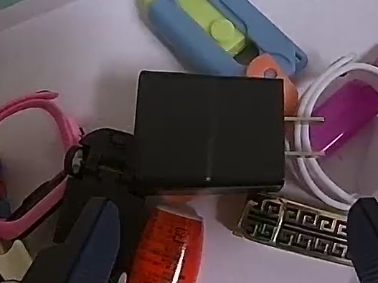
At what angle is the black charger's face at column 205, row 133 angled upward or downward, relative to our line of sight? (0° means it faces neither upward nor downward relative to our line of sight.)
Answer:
11 degrees up.
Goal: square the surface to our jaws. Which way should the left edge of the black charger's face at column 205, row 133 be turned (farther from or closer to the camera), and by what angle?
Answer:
Turn it 1 degree farther from the camera.
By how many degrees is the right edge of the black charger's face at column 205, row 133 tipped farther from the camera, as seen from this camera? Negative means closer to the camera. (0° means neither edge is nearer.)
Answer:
-2
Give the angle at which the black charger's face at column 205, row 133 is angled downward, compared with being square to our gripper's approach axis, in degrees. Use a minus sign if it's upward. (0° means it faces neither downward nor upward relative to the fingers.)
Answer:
-31
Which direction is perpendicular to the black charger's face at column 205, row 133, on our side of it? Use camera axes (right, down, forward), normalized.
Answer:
[-0.06, -0.17, -0.98]
